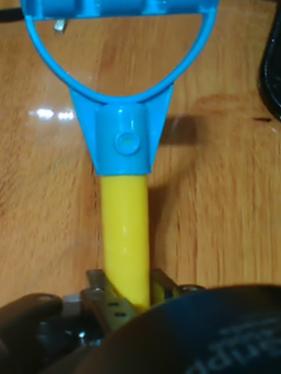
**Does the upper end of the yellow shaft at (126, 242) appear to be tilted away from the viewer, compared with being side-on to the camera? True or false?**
False

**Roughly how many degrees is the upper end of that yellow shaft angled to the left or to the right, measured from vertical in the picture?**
Left by 4 degrees

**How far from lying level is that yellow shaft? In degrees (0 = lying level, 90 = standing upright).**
26 degrees

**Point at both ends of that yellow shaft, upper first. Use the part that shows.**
(122, 175) and (131, 311)

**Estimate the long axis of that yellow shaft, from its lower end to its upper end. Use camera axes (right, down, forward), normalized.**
x=-0.06, y=-0.99, z=-0.09

